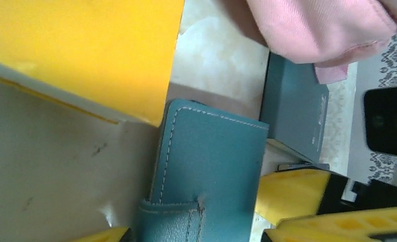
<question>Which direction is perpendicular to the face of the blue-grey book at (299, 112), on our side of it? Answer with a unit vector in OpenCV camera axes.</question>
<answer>[0.75, 0.03, -0.66]</answer>
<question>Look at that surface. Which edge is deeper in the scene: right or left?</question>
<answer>The right edge.</answer>
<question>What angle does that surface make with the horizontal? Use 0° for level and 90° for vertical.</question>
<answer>2°.</answer>
